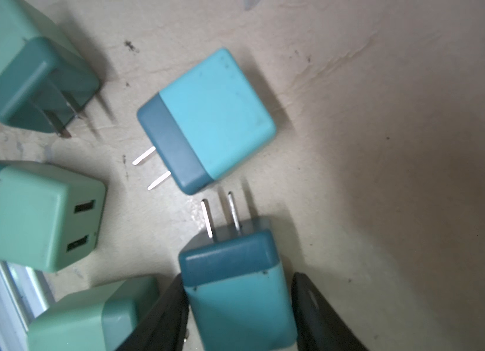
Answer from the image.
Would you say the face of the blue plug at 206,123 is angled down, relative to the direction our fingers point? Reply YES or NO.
NO
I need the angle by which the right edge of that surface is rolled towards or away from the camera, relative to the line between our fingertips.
5° towards the camera
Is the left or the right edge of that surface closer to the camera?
the right edge
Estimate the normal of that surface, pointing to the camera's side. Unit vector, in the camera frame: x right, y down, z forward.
x=-0.09, y=0.02, z=-1.00
